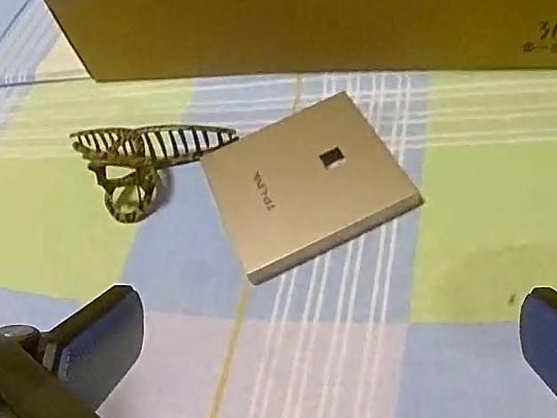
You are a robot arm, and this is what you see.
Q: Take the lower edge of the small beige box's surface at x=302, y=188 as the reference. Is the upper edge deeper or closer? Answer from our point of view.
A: Deeper.
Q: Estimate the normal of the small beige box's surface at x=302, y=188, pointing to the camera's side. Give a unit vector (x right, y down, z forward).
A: (-0.28, -0.59, -0.76)
